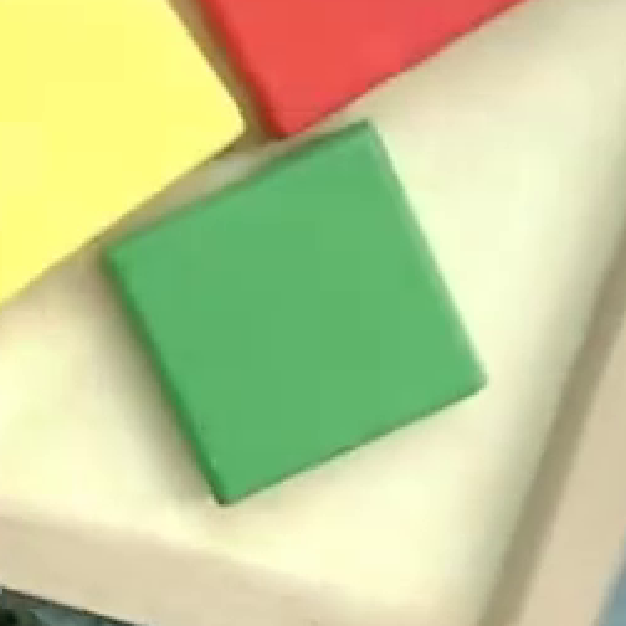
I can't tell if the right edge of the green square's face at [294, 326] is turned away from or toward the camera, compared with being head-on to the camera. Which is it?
Away from the camera.

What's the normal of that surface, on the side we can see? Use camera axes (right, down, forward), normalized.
x=0.20, y=0.09, z=-0.97

